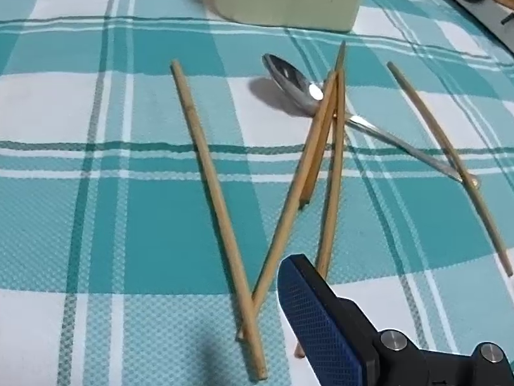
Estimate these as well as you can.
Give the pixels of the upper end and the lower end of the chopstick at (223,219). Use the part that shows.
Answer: (173,60) and (263,379)
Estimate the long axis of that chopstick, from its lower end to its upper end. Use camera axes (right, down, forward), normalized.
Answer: x=-0.29, y=-0.76, z=0.58
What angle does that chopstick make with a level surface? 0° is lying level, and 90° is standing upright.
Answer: 2 degrees.
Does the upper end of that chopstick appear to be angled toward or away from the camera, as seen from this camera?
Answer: Away from the camera.
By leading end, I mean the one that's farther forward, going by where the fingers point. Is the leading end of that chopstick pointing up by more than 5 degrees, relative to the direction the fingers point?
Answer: Yes.
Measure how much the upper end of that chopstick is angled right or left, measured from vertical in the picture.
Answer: 16 degrees left.
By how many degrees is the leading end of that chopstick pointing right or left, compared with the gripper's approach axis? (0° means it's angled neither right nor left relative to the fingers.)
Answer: 5 degrees left.
